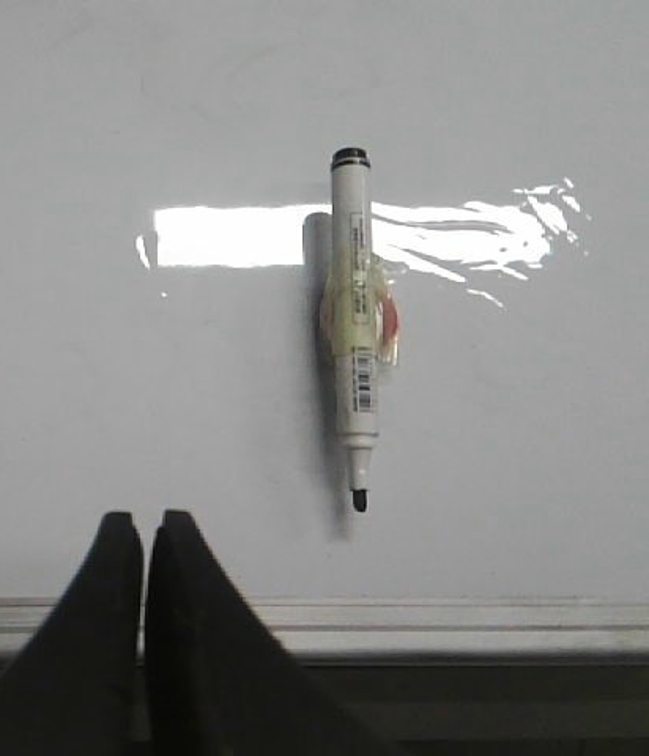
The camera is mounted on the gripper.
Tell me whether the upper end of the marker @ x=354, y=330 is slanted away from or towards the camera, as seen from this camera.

Away from the camera

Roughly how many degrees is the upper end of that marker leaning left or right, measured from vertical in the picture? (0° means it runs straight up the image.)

Left by 2°

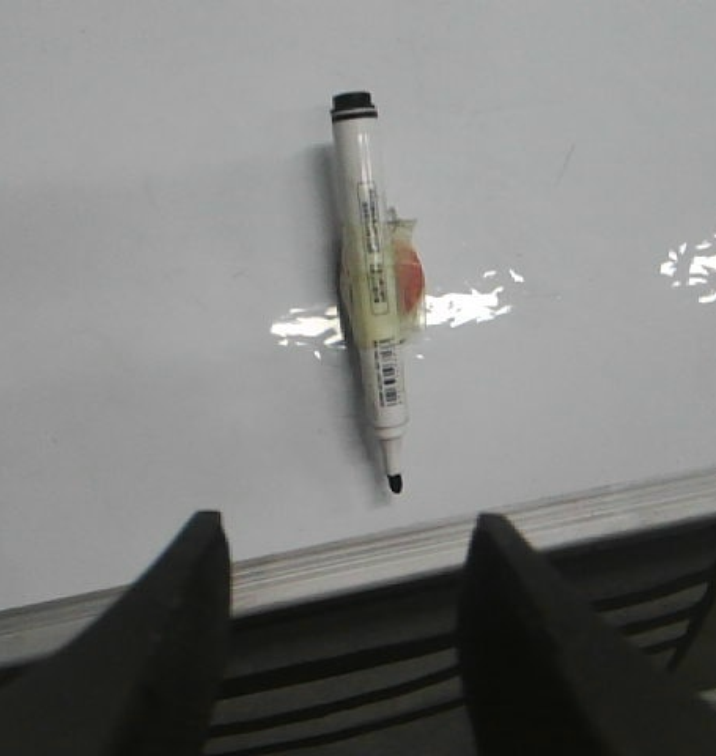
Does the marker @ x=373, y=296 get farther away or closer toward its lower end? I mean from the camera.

Farther away

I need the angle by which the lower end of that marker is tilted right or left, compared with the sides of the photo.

Right by 7°

